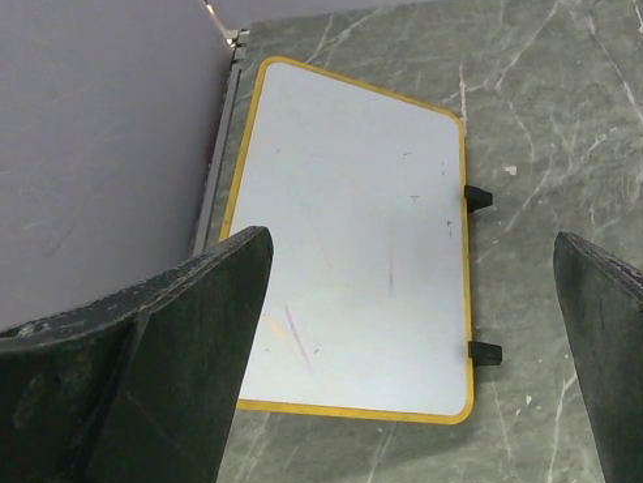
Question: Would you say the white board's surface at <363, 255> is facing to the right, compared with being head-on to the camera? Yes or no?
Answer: yes

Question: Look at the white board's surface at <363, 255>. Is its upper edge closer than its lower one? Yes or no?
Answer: no

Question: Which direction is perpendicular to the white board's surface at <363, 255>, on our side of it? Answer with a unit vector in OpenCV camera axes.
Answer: (0.29, -0.35, -0.89)

